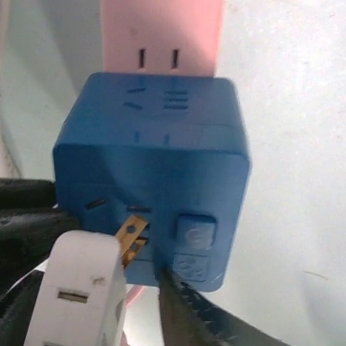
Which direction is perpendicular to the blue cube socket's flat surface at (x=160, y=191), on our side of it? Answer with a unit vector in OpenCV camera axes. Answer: [-0.03, 0.49, -0.87]
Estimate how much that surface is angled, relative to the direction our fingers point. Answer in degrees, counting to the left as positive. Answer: 10
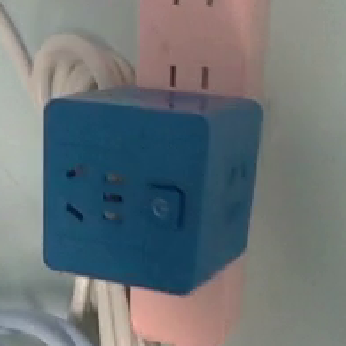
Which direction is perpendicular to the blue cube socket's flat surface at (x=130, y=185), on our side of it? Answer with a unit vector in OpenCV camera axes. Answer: [-0.37, 0.11, -0.92]
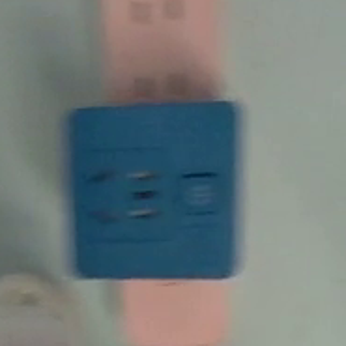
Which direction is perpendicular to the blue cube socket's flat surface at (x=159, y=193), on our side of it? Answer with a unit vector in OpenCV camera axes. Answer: [-0.11, 0.10, -0.99]
